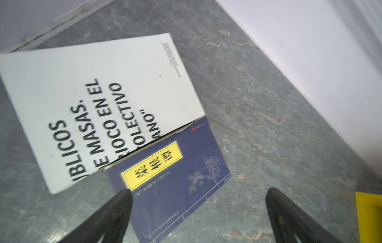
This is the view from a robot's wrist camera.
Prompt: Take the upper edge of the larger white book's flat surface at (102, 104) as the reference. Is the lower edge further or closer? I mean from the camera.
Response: closer

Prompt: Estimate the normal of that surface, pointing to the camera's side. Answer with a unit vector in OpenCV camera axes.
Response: [0.37, -0.19, -0.91]

